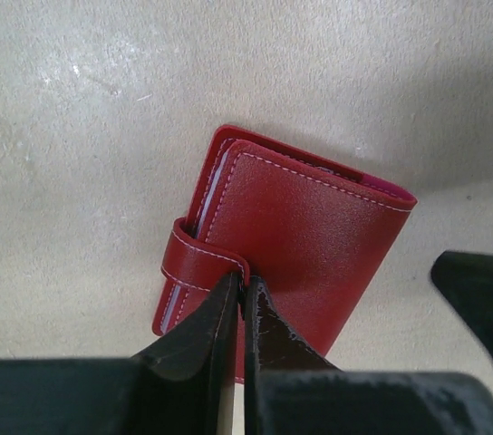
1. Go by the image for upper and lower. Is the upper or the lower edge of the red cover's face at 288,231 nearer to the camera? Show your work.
Normal (right, down, forward): (-0.08, 0.44, -0.89)
Result: Upper.
